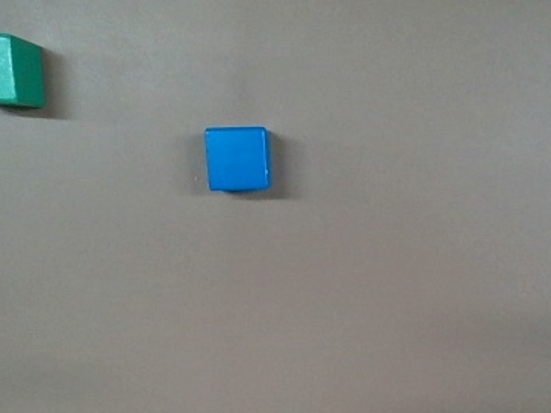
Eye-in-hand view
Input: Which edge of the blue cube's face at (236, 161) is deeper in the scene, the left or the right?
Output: left
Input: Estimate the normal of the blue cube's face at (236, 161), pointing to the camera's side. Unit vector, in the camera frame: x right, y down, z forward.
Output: [-0.10, 0.13, -0.99]
